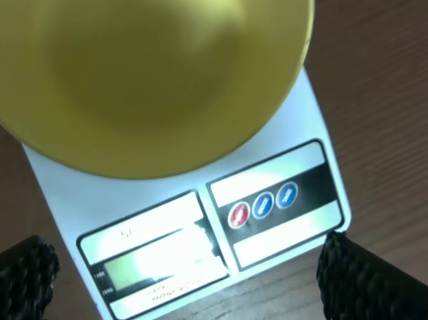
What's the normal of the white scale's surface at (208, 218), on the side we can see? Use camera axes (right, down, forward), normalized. [0.21, 0.18, -0.96]
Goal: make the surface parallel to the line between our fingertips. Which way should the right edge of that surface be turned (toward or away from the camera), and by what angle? Turn it toward the camera by 8 deg.
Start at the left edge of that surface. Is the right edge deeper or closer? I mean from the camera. Deeper.
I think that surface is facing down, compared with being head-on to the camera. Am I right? Yep.
